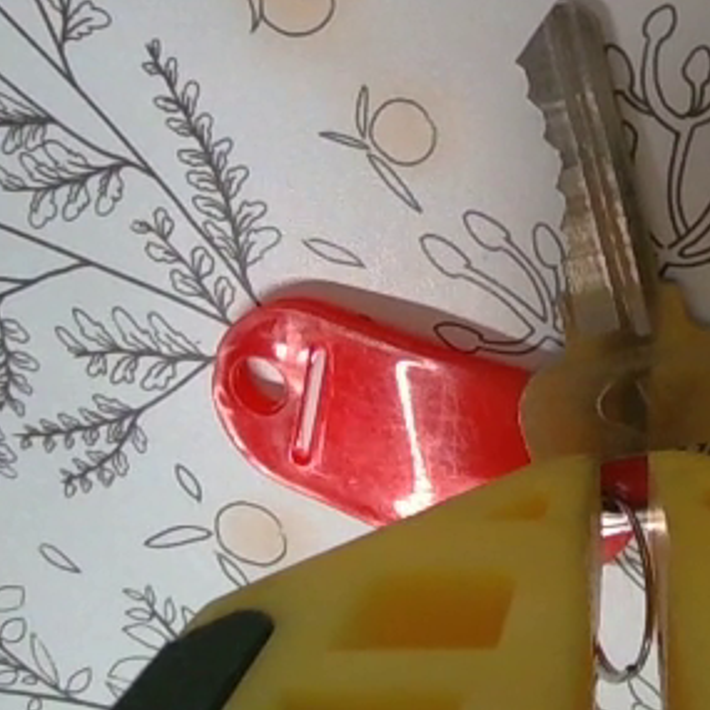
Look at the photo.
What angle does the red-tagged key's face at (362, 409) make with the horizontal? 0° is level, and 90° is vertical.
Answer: 2 degrees
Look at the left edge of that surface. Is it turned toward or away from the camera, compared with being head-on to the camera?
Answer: away from the camera
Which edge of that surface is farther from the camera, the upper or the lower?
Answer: the lower edge
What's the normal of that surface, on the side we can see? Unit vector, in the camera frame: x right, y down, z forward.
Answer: x=-0.43, y=0.46, z=-0.78
